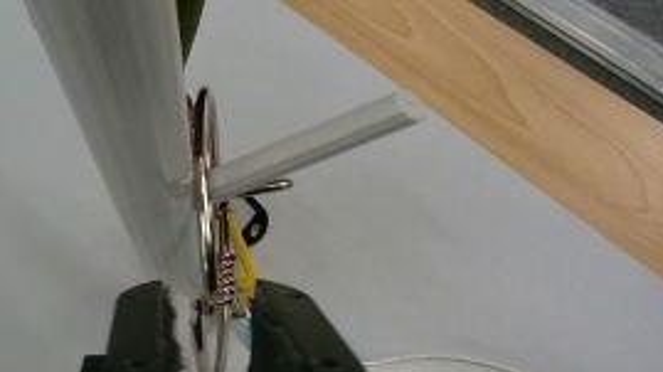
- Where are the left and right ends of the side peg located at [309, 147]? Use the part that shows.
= [209, 188] and [423, 100]
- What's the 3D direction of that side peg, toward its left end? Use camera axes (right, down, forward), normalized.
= [-0.90, 0.31, 0.31]
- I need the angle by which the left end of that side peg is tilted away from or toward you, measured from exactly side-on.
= 20 deg away.
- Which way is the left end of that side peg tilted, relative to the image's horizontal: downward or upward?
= Down.
